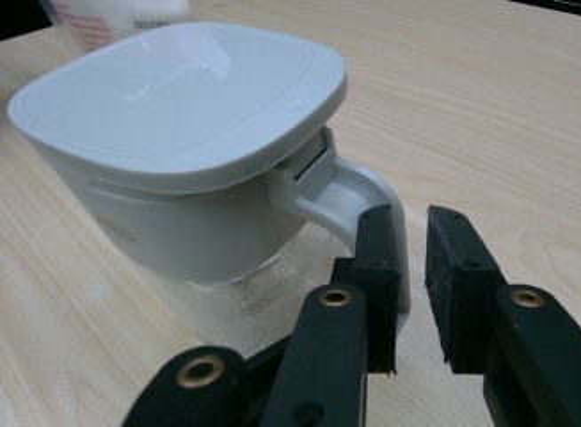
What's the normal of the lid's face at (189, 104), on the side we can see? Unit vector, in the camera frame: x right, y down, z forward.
(-0.18, -0.69, -0.71)
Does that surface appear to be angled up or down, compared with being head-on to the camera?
up
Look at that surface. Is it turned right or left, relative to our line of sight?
left
